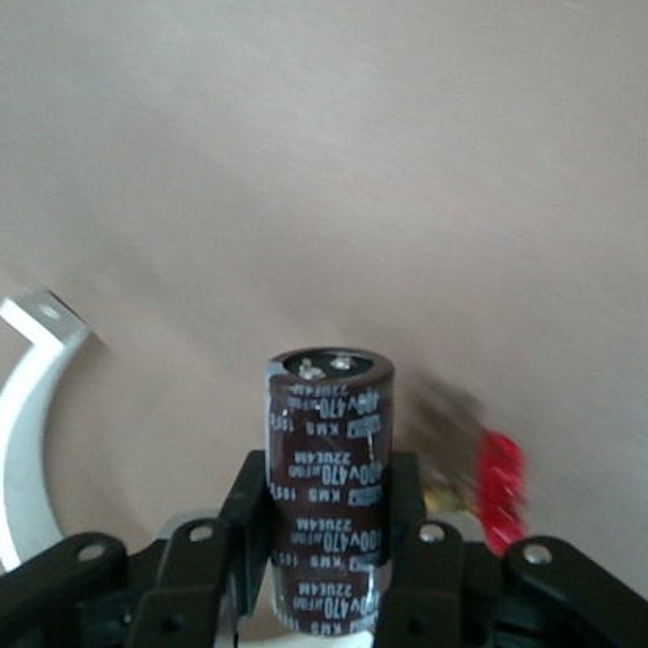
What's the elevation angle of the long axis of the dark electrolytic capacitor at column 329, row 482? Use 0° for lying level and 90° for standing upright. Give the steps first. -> Ends: upper column 325, row 349; lower column 333, row 634
Axis, lower to upper (right, down, forward): (-0.03, -0.99, -0.14)
Up: (-0.16, 0.18, -0.97)
Result: 2 deg
